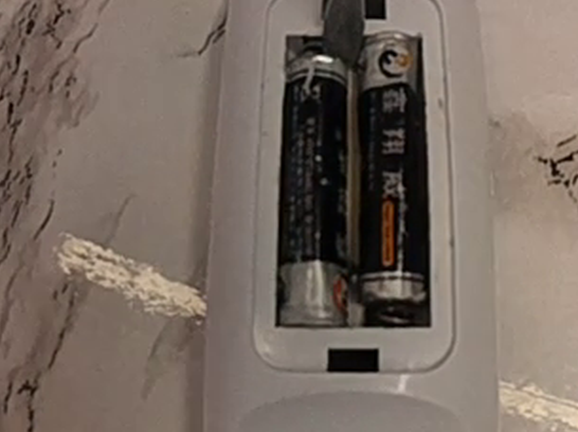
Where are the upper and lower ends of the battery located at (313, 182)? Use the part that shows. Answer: (317, 38) and (311, 327)
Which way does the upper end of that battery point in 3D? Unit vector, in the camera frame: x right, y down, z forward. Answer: (0.03, -0.97, 0.25)
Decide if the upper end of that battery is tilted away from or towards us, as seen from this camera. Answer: away from us
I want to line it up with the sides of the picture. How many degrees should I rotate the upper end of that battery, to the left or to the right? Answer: turn it 1° to the left
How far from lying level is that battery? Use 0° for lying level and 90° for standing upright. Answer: 1°
